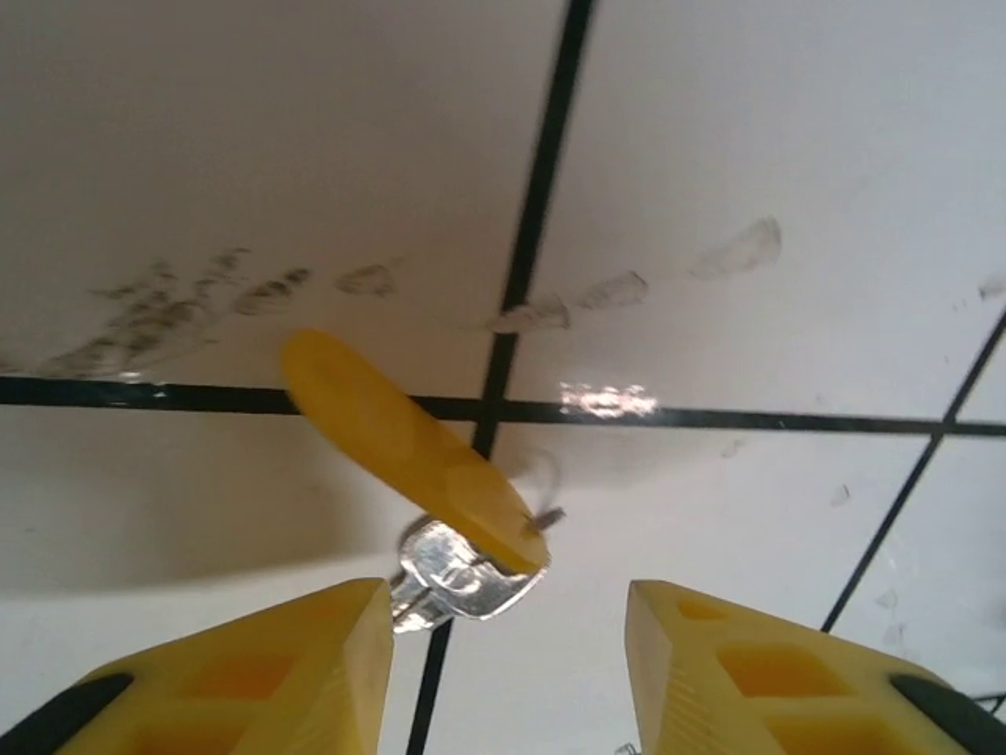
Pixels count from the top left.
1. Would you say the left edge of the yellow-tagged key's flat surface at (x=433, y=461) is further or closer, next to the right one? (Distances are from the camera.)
Closer
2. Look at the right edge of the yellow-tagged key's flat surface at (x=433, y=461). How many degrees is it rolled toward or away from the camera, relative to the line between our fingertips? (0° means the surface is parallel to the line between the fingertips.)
50° away
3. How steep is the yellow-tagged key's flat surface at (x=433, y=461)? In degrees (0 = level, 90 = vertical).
79°
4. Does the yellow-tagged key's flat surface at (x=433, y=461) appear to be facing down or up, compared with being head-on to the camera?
Up
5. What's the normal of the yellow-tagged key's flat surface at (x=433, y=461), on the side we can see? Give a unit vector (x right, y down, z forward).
[0.76, -0.58, -0.29]
